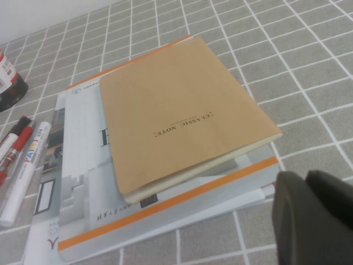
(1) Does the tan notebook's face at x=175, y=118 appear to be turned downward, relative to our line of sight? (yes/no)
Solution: No
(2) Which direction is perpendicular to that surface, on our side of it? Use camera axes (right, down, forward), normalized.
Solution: x=-0.32, y=-0.72, z=-0.62
